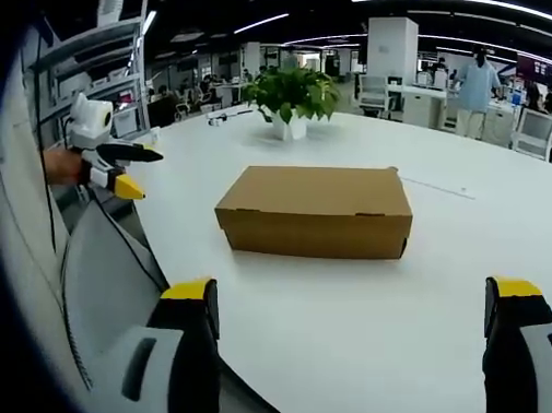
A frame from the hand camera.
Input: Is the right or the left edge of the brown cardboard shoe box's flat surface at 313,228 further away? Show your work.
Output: Normal (right, down, forward): x=-0.28, y=0.60, z=-0.75
Result: Left
